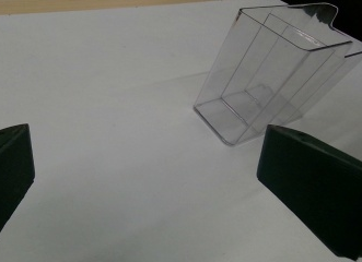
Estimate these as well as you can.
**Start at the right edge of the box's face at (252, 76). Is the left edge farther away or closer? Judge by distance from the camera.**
farther away

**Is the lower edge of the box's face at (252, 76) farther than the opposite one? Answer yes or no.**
yes

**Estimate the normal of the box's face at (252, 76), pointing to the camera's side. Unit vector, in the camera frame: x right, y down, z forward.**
(-0.72, 0.39, -0.57)

